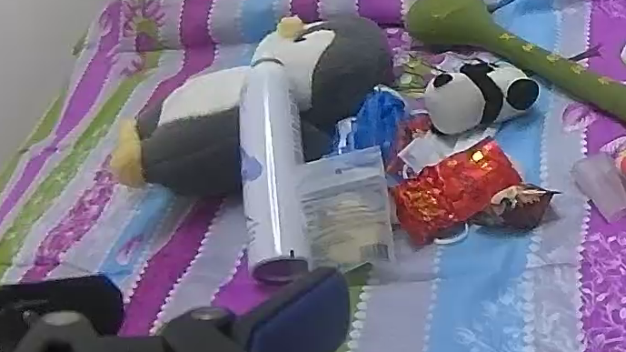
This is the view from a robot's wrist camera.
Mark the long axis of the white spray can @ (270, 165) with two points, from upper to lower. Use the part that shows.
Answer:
(268, 60) and (277, 270)
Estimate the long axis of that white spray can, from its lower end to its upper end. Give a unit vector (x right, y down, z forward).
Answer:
x=-0.07, y=-0.84, z=0.53
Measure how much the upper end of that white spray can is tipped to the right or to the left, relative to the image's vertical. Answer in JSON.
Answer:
{"direction": "left", "degrees": 2}
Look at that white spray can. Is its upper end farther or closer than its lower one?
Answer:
farther
